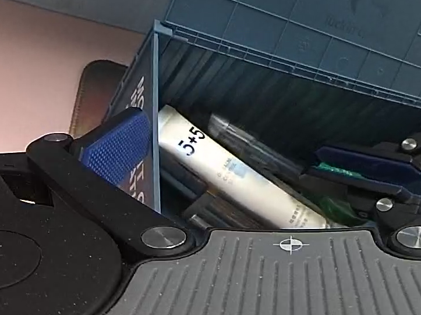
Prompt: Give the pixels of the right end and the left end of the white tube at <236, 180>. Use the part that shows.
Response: <323, 236> and <154, 118>

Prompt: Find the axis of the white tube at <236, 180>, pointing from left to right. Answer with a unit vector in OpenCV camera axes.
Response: x=0.80, y=0.60, z=0.03

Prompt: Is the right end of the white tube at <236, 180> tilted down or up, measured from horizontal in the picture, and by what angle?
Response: 35° down.

